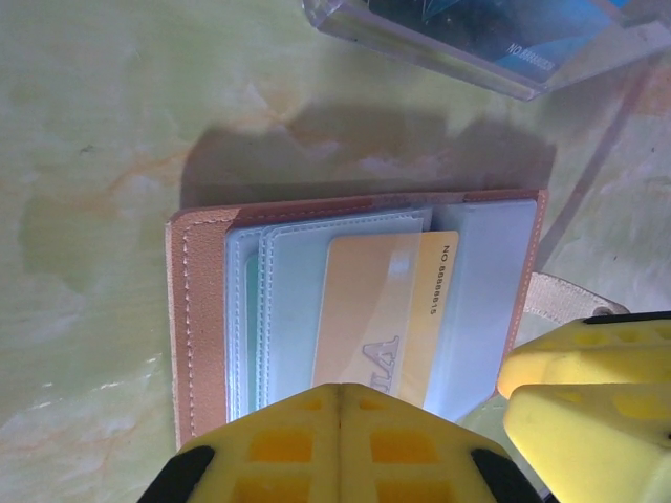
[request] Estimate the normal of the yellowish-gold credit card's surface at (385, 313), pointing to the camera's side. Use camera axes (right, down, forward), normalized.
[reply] [0.59, 0.28, -0.76]
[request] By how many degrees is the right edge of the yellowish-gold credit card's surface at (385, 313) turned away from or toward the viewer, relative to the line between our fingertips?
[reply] away by 37 degrees
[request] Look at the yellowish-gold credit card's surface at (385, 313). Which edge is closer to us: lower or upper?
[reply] upper
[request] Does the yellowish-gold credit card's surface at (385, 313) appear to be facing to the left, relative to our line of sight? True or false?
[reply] false
